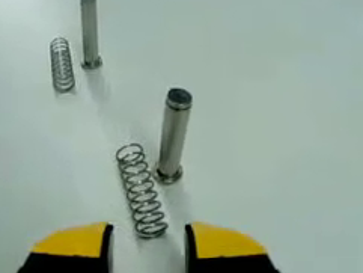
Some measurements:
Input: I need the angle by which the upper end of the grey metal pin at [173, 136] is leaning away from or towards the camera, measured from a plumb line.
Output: 0 deg
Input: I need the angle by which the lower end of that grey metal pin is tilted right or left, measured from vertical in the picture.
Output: 9 deg left
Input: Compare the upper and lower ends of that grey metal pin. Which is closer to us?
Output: upper
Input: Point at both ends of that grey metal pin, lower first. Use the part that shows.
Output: [165, 183] and [181, 88]
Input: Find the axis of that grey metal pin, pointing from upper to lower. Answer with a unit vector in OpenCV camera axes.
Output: x=-0.12, y=0.65, z=0.75
